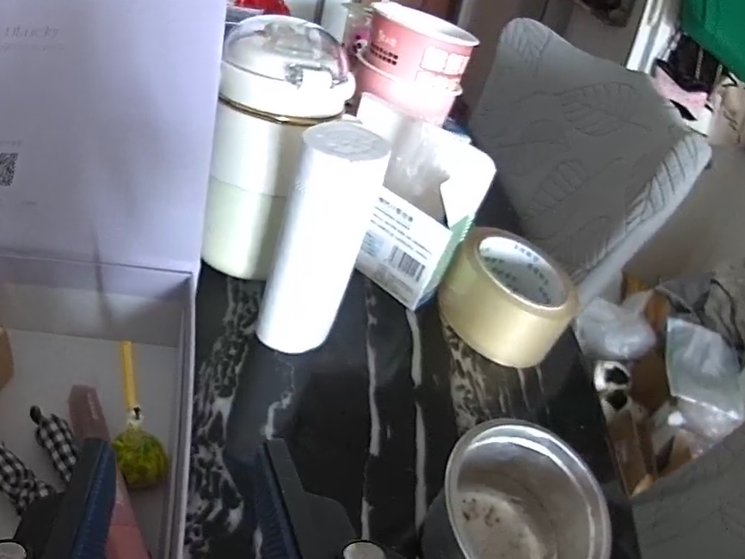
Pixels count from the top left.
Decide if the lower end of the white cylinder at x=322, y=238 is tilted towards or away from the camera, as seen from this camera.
away from the camera
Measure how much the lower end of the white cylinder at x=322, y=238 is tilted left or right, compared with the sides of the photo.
17° left
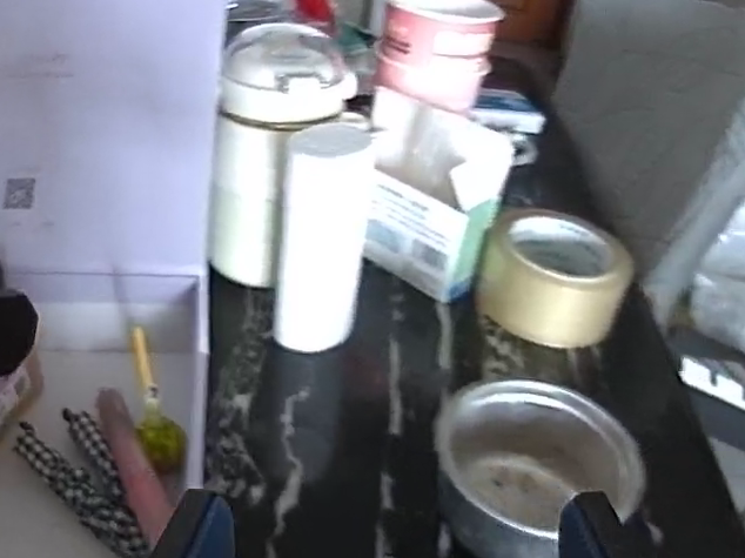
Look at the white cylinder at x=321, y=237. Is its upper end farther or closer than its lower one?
closer
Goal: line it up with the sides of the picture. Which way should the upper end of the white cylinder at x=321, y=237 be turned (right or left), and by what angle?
turn it 5° left
